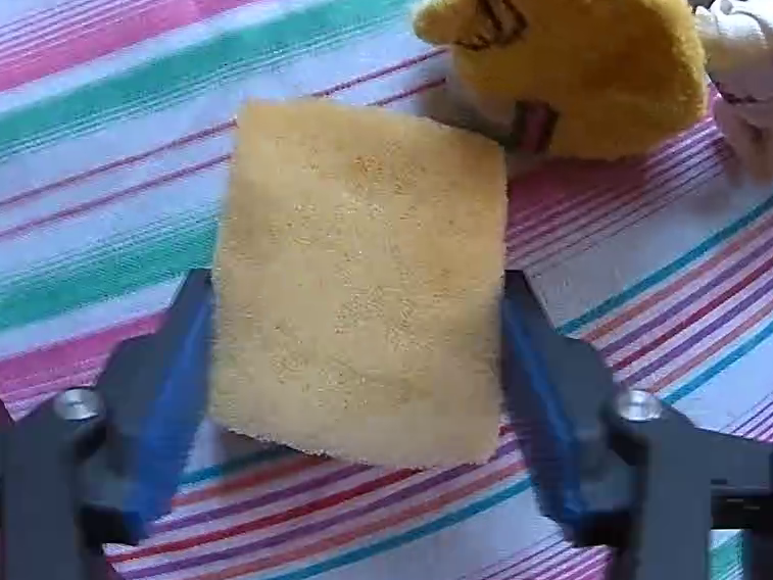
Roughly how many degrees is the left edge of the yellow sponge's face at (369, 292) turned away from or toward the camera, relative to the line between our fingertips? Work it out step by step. Normal (right, down, forward): x=0.06, y=-0.11, z=-0.99
Line between the fingertips: x=1.00, y=0.00, z=0.07
Result: 0°
